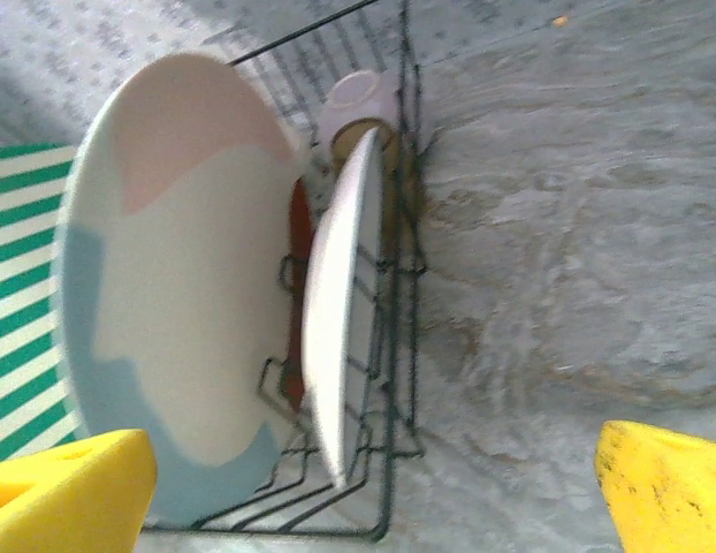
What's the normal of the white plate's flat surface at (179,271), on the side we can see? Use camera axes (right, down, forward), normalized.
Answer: [0.97, -0.02, -0.26]
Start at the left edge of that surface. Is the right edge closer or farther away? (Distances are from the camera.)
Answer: Farther away.
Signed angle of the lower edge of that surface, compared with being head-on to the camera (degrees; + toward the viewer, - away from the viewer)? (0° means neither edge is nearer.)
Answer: 3
